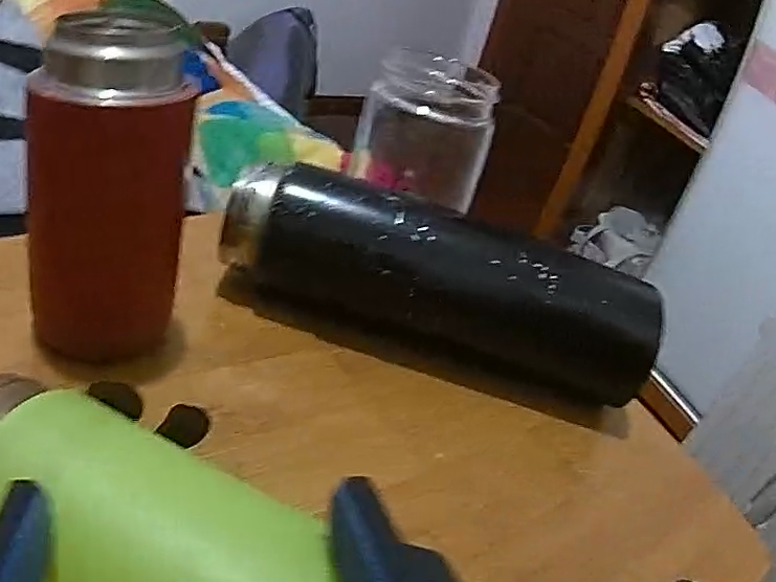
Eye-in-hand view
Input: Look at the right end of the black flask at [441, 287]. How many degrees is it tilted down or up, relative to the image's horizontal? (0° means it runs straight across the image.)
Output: down by 20°
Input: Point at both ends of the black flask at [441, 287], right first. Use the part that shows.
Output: [653, 368] and [223, 215]
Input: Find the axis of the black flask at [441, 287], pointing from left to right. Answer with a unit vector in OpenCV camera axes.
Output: (0.95, 0.32, 0.05)
